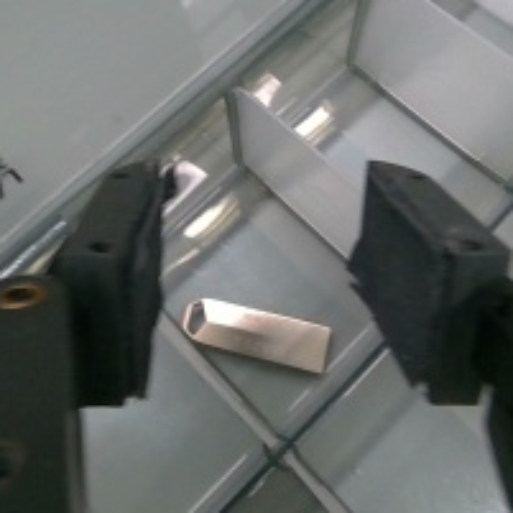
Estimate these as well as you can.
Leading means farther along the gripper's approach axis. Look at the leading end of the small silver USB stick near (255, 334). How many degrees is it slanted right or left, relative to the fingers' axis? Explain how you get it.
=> Ends: left (184, 315); right (328, 352)
Axis, right to left (right, down, forward): [-0.96, -0.21, 0.18]
Fingers: [-0.05, -0.38, 0.92]
Result: 73 degrees left
